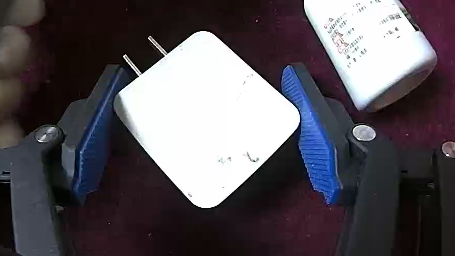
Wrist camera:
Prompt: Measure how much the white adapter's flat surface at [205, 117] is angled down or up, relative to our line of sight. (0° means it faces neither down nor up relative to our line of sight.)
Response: Up by 13 deg

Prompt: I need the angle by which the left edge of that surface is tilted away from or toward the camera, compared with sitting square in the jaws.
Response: Away by 11 deg

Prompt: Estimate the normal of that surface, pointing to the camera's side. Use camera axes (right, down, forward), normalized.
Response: x=-0.11, y=-0.18, z=-0.98

